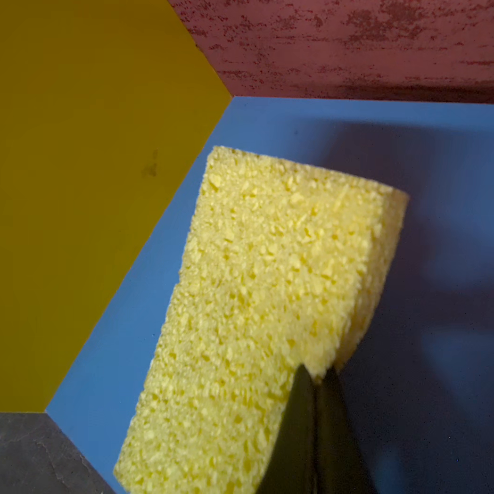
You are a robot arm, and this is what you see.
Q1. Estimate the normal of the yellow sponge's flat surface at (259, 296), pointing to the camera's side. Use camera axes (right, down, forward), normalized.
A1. [-0.71, 0.03, -0.70]

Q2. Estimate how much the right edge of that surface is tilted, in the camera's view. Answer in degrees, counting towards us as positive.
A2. 43

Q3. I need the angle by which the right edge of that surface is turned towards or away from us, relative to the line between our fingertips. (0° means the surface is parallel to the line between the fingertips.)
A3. towards by 35 degrees

